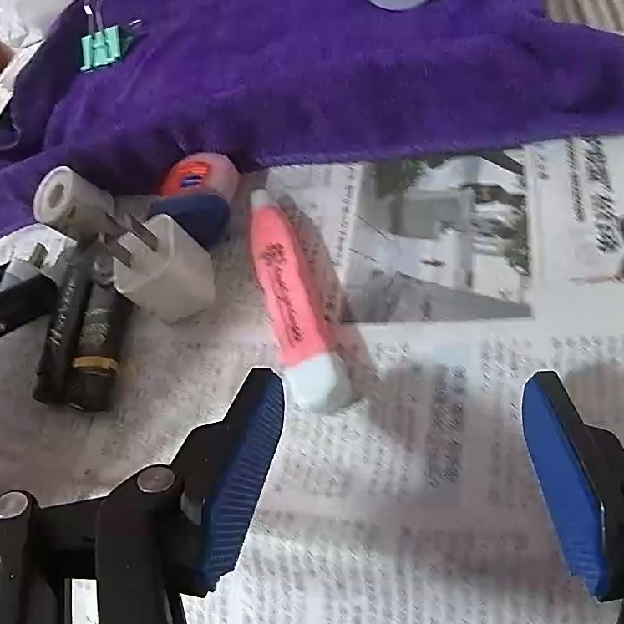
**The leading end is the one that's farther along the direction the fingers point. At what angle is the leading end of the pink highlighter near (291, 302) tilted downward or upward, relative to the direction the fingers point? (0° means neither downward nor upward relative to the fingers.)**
38° up

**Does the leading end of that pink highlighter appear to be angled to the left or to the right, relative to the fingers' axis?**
Left

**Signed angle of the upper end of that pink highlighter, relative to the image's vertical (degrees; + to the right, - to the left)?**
-16

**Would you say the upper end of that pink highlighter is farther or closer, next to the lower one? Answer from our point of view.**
Farther

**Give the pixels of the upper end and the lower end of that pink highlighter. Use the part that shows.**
(261, 188) and (326, 415)

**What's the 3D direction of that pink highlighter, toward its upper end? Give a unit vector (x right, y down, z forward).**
(-0.25, -0.81, 0.52)

